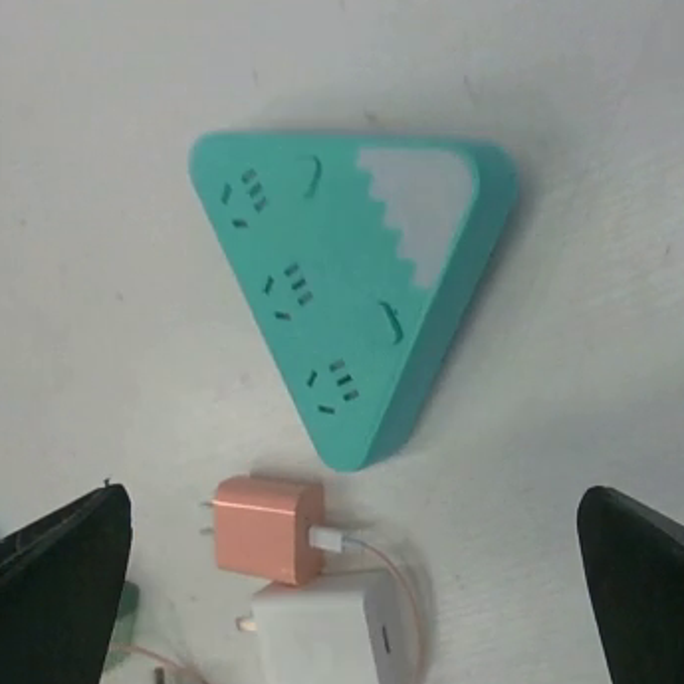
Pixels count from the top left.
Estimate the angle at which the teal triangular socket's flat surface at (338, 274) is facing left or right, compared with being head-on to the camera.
35° left
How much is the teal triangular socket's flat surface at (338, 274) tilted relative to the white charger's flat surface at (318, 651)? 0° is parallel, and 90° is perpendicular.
11°
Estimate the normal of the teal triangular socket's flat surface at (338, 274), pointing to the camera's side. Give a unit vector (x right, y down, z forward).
(-0.57, 0.14, -0.81)
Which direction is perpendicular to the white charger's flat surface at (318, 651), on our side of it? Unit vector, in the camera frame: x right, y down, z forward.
(-0.43, 0.04, -0.90)
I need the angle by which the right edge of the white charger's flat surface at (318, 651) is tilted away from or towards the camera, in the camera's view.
30° towards
